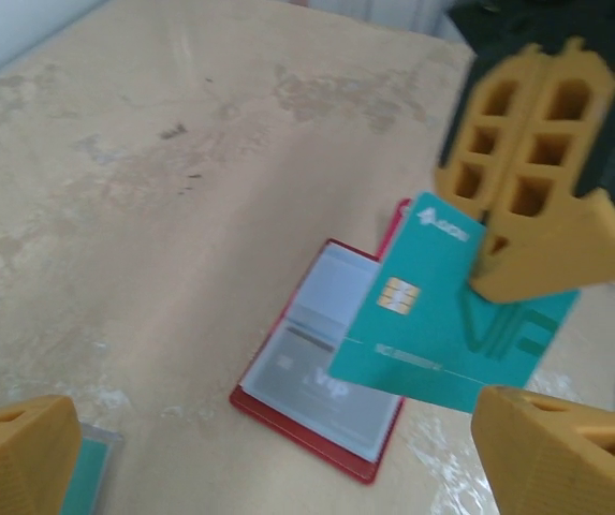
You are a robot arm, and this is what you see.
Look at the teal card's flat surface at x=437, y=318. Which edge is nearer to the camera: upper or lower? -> The upper edge.
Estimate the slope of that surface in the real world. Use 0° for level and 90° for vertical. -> 56 deg.
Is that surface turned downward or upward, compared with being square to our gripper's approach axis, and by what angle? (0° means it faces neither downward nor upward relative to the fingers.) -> Upward by 8 deg.
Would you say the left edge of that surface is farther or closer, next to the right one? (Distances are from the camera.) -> Closer.
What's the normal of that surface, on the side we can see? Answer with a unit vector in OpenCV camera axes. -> x=0.42, y=0.30, z=-0.86
